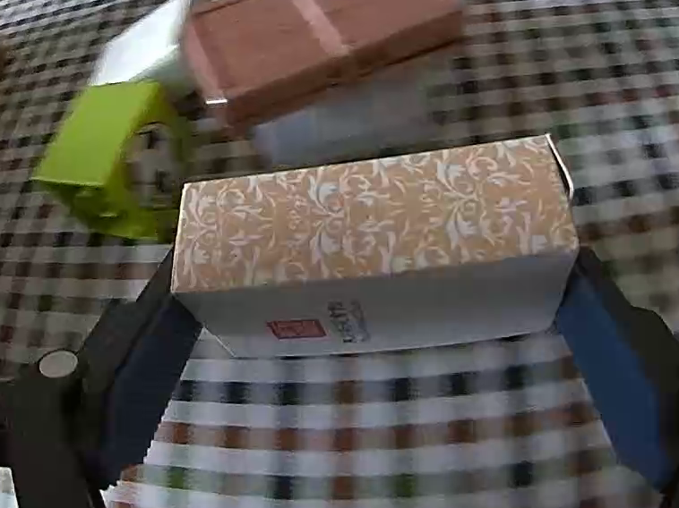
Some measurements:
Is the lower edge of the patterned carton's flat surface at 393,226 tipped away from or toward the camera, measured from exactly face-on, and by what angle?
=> toward the camera by 25 deg
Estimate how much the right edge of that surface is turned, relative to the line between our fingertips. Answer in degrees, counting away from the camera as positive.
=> -6
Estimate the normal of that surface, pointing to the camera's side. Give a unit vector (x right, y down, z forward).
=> [-0.17, -0.37, -0.91]
